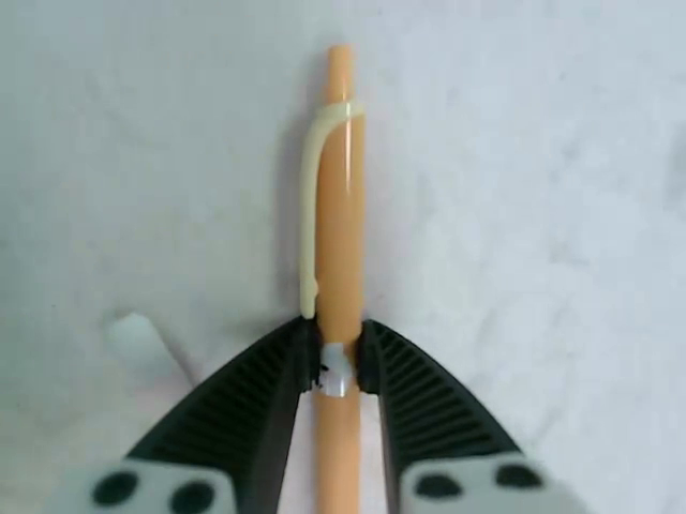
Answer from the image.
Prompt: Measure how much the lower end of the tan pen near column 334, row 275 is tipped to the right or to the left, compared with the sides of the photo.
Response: 1 degree right.

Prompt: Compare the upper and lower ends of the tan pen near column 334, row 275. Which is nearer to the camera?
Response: Upper.

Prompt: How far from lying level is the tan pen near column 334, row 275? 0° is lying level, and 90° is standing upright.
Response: 4 degrees.

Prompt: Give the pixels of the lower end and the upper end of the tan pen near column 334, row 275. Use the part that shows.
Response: column 338, row 513 and column 330, row 46

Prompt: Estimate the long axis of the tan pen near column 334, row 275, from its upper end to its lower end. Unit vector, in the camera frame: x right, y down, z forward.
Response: [0.01, 0.98, 0.21]

